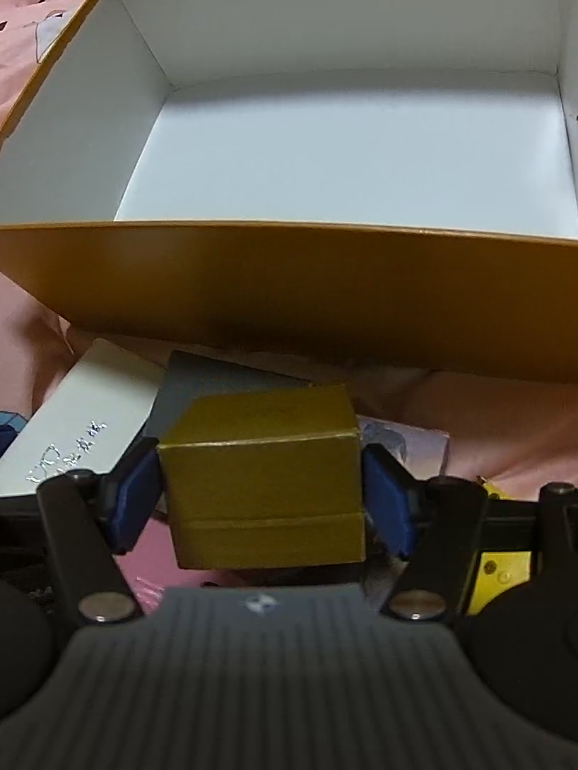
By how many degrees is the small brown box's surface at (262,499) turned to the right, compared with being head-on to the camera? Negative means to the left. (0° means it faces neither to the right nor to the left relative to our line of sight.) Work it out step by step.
Normal (right, down, forward): (-0.02, 0.17, -0.99)
Result: -4
